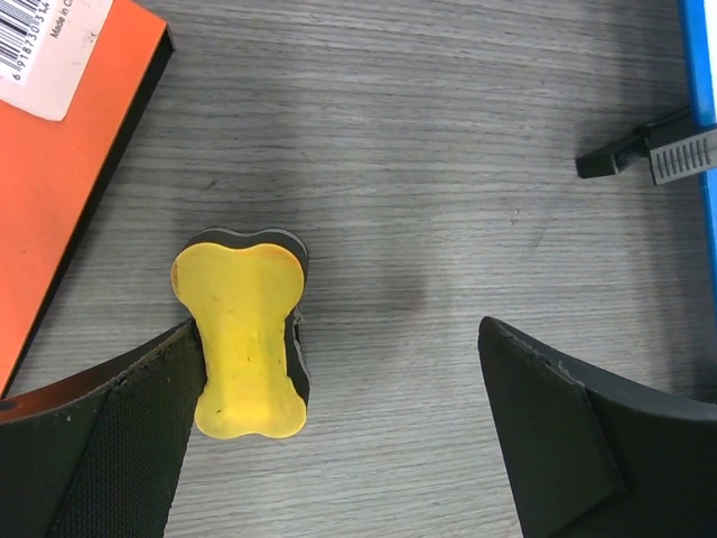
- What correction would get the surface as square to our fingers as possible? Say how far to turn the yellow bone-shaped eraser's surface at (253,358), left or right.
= Turn it left by 7°.
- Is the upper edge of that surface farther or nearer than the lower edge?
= Nearer.
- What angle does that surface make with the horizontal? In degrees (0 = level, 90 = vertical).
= 13°.
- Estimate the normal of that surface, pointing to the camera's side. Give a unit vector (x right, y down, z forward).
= (0.12, 0.39, -0.92)
